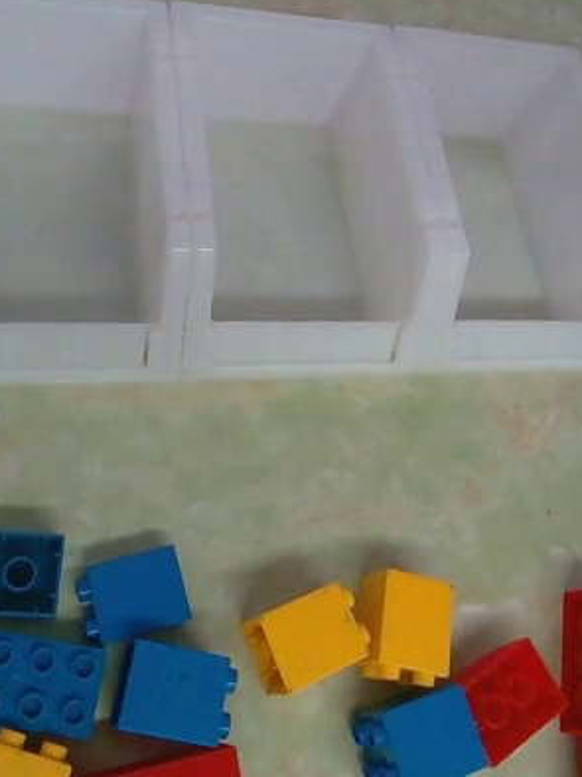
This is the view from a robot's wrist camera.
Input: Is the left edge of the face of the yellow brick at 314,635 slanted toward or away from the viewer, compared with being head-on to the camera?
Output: Toward
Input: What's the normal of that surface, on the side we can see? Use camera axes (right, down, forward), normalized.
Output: x=0.28, y=-0.34, z=-0.90
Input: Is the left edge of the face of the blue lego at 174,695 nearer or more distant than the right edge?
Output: Nearer
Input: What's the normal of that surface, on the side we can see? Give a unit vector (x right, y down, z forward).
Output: x=0.30, y=-0.35, z=-0.89
